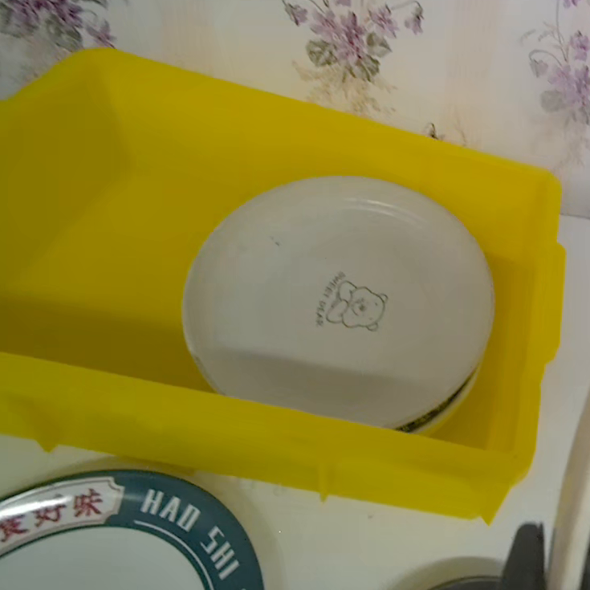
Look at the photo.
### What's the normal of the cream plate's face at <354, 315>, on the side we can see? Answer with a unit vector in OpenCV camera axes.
(-0.10, -0.52, -0.85)

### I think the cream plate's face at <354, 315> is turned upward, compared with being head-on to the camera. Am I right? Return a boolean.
true

